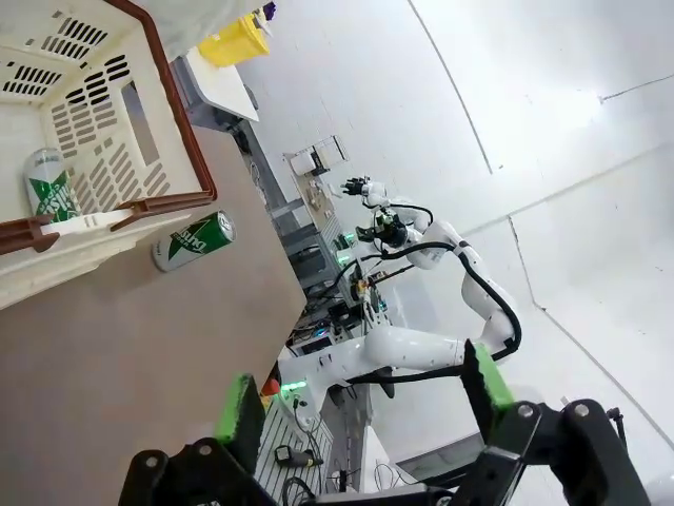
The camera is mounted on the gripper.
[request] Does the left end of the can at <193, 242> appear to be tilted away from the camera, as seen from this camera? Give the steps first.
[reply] Ends: left <154, 261>; right <232, 223>
Axis, right to left (right, down, forward): x=-0.92, y=0.37, z=0.13
Result: Yep
